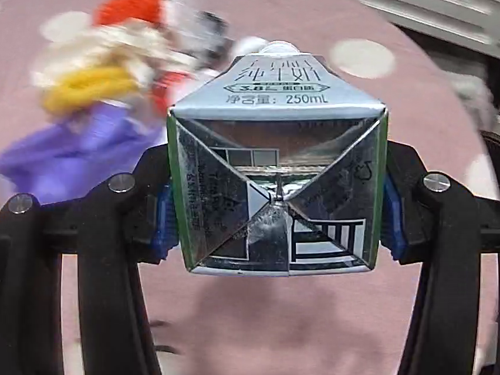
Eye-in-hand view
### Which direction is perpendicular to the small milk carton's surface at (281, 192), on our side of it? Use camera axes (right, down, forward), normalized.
x=-0.11, y=0.29, z=-0.95

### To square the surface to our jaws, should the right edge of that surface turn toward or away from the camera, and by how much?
turn it 2° away from the camera

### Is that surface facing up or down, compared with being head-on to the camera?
down

